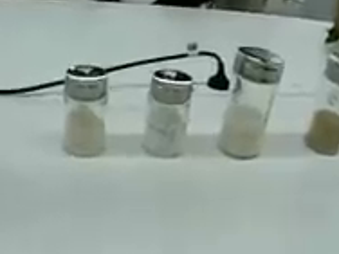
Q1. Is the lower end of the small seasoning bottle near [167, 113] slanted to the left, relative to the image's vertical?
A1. Yep.

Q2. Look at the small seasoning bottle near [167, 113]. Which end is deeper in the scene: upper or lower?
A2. The lower end.

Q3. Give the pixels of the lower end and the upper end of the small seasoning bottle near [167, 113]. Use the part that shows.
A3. [161, 157] and [174, 70]

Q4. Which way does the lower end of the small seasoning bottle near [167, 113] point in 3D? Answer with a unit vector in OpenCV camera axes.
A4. [-0.13, 0.89, 0.44]

